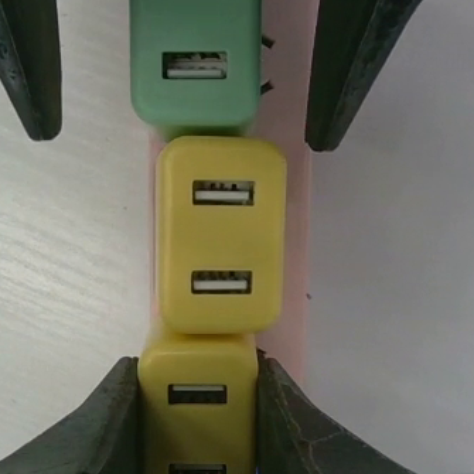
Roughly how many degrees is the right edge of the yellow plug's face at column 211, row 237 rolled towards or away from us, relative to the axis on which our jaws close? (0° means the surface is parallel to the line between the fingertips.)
2° away.
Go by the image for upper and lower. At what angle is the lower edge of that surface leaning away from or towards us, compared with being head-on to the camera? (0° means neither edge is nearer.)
4° away.
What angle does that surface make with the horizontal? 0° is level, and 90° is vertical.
1°.
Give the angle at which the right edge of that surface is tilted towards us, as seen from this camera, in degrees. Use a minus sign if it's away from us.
-3
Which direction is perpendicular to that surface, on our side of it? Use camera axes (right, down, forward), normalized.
[0.09, 0.08, -0.99]
